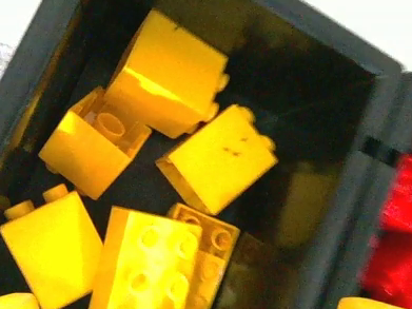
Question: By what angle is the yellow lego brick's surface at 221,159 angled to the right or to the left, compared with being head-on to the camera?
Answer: To the right by 20°

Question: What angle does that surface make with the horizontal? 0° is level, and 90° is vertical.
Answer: 1°

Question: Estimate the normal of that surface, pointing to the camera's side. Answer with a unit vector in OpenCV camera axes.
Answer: x=0.30, y=-0.09, z=-0.95

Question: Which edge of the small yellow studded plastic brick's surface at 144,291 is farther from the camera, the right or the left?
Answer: The right edge

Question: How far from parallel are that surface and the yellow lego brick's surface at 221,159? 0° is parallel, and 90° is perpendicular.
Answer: 11°

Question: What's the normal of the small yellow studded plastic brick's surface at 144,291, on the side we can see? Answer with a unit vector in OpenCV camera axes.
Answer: x=0.47, y=-0.07, z=-0.88

